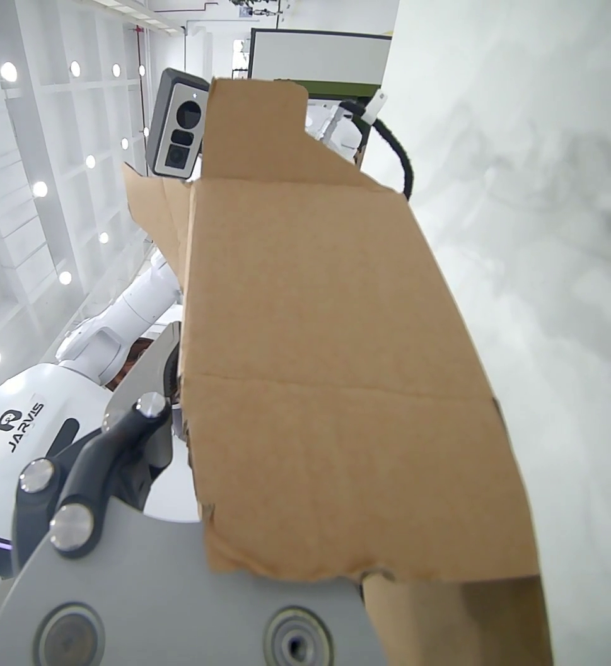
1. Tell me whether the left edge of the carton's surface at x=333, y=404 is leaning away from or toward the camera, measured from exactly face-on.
Toward the camera
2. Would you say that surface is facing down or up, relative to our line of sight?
Up
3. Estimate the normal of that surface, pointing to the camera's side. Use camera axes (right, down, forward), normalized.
x=0.30, y=-0.52, z=-0.80
